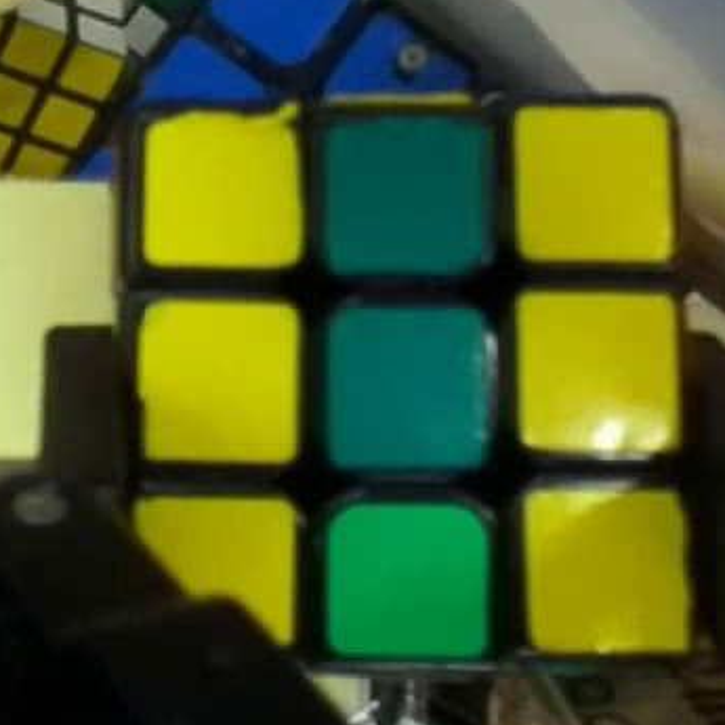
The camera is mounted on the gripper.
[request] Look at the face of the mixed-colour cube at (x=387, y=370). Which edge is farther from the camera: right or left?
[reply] The right edge.
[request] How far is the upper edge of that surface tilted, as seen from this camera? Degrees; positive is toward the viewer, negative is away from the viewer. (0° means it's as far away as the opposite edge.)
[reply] -2
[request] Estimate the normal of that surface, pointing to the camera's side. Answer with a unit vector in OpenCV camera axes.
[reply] [0.13, -0.04, -0.99]
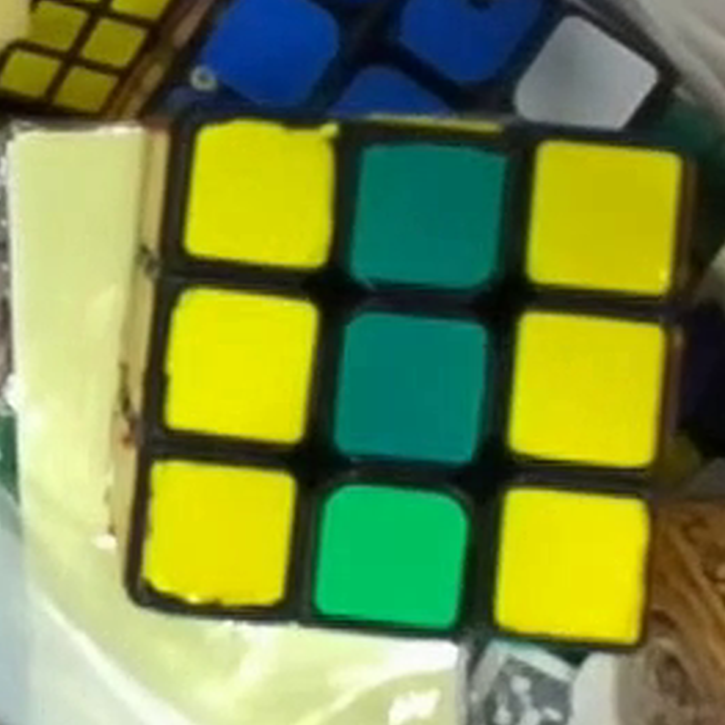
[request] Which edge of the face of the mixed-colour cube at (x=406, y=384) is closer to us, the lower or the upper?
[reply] The upper edge.
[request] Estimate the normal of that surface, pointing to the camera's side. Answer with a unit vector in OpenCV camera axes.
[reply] [0.10, 0.15, -0.98]
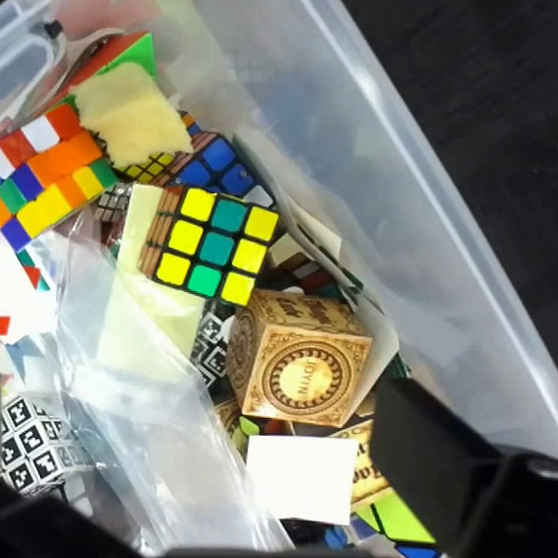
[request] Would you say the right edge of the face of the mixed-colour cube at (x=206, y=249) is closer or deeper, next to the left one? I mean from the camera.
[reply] Deeper.
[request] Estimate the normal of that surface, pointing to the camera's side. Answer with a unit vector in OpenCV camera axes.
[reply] [0.29, 0.13, -0.95]
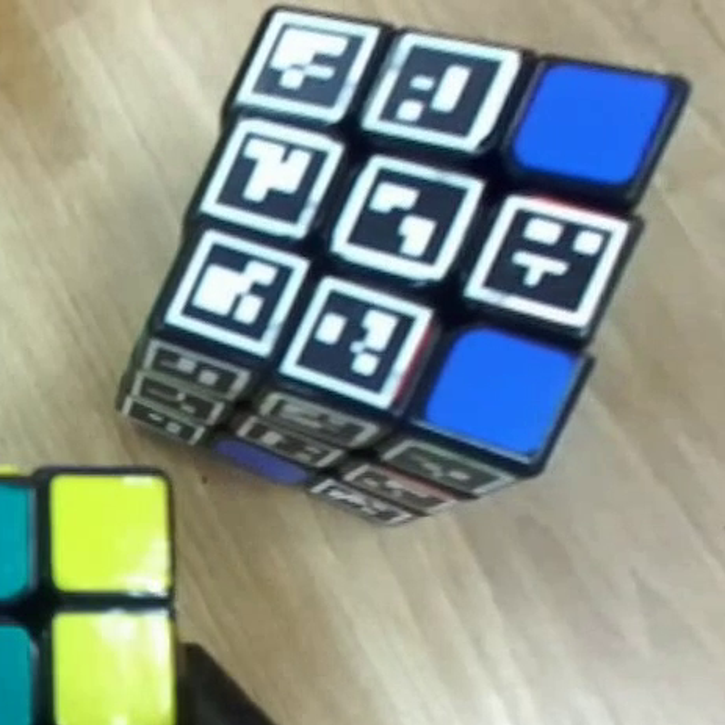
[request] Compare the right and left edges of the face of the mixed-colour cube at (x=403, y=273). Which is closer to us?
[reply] The left edge.
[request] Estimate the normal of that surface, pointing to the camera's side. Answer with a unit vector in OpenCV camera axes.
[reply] [0.17, -0.24, -0.96]
